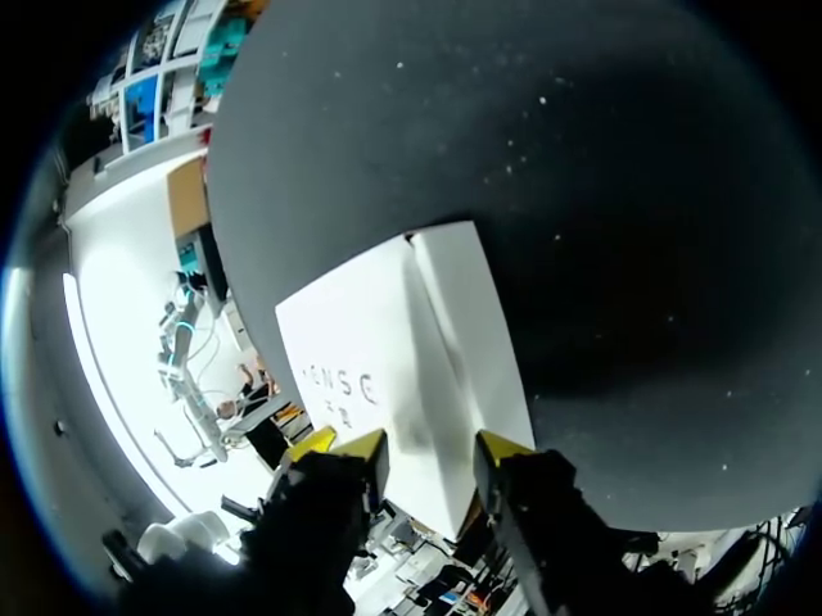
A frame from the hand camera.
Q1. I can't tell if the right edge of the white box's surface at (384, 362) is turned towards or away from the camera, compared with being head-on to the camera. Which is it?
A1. Towards

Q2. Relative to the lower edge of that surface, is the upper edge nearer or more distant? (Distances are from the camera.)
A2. Nearer

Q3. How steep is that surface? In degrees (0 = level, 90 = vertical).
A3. 14 degrees

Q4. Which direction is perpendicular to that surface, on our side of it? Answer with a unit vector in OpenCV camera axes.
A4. [-0.73, 0.15, -0.67]

